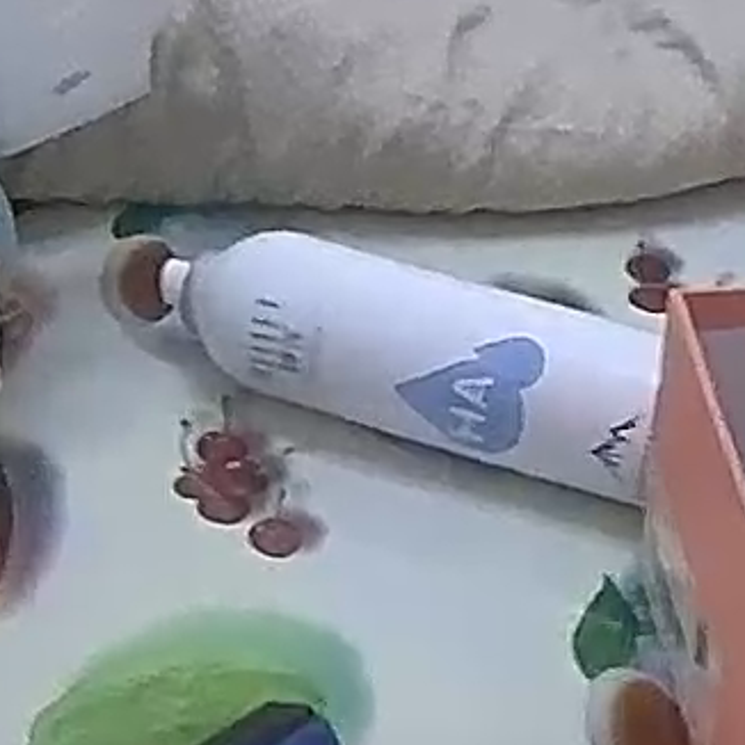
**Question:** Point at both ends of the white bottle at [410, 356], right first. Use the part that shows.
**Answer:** [658, 433] and [164, 276]

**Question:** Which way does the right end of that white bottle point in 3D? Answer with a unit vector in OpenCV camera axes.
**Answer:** x=0.89, y=0.28, z=-0.35

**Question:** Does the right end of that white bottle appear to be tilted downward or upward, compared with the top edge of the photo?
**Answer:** Down.

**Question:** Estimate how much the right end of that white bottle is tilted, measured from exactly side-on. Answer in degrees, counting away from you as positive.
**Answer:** -20

